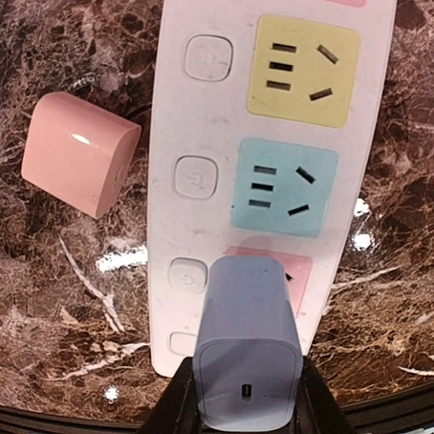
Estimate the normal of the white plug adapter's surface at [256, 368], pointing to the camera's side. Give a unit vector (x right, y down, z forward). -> x=-0.10, y=0.30, z=-0.95
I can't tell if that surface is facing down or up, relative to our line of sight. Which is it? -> Down.
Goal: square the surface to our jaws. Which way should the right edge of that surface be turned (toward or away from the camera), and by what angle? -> 0°.
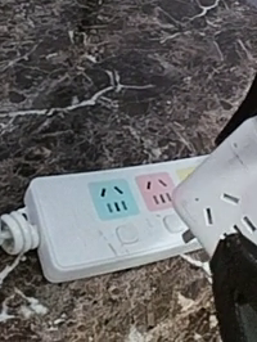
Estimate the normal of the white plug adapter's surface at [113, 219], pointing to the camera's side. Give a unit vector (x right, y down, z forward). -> x=0.35, y=-0.57, z=-0.74
